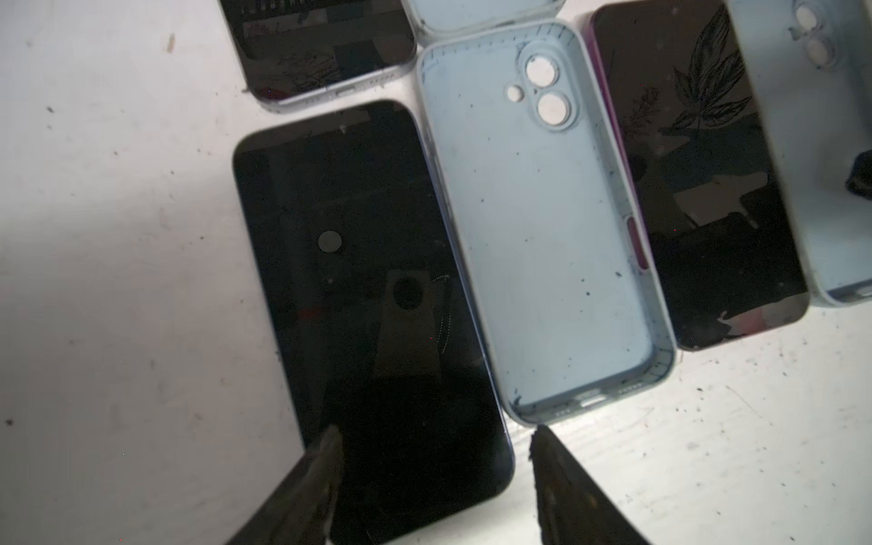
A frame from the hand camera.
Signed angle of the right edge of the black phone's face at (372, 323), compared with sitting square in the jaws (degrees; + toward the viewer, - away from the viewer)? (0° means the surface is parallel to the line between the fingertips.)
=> -6
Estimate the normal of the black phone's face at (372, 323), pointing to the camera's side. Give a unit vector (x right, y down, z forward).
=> x=0.12, y=-0.09, z=-0.99
